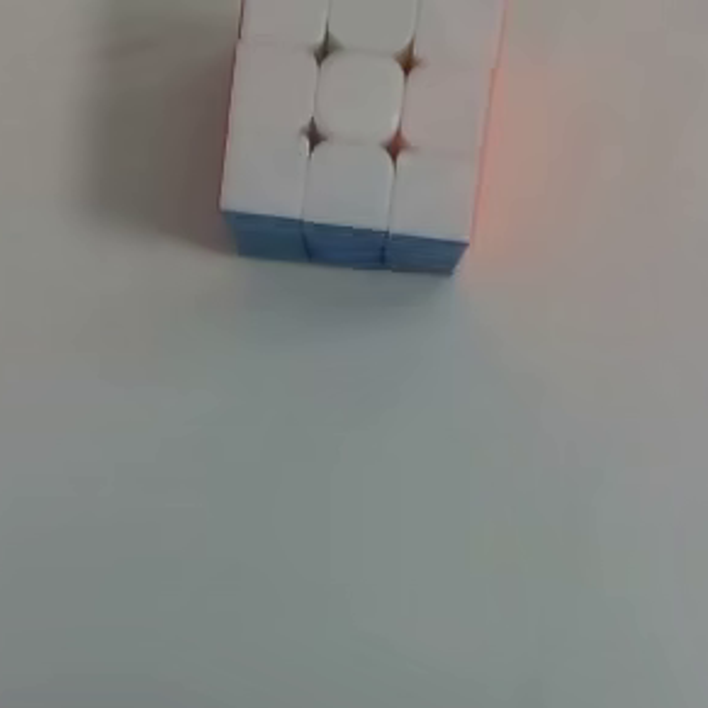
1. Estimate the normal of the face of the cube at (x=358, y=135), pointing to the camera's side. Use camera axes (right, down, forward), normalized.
x=0.02, y=-0.10, z=-1.00
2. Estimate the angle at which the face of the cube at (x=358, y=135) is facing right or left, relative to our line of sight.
right by 1°
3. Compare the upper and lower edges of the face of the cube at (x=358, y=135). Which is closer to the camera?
lower
